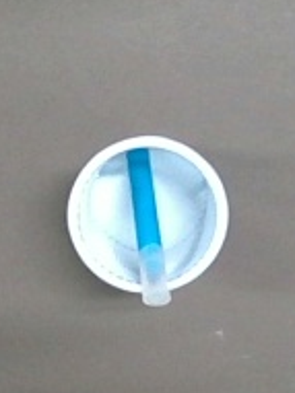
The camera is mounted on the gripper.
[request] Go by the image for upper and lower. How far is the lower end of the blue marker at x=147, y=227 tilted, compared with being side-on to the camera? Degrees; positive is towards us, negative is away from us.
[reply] 28
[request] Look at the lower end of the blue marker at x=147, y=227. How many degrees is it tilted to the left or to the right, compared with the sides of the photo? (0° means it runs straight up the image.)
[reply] to the right by 7°
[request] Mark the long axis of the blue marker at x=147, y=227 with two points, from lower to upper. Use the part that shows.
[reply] x=157, y=306 and x=138, y=148
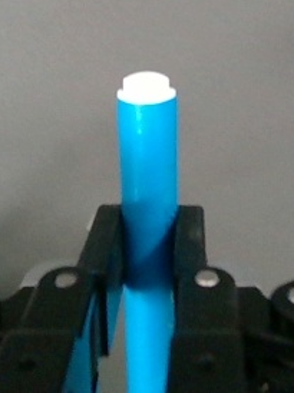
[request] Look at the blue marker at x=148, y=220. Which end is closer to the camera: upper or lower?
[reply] the upper end
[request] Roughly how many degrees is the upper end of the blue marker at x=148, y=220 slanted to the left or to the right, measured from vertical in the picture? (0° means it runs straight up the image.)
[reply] to the left by 1°
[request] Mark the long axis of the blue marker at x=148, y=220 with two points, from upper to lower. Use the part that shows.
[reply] x=147, y=72 and x=150, y=392
